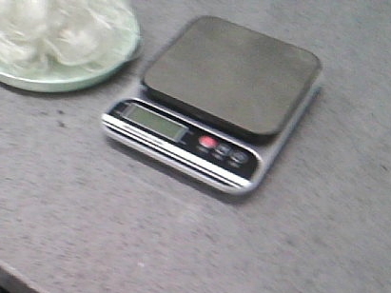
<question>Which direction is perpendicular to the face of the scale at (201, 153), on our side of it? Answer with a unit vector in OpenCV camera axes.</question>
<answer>[0.17, -0.63, -0.76]</answer>
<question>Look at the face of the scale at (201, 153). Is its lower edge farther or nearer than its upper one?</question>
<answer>nearer</answer>
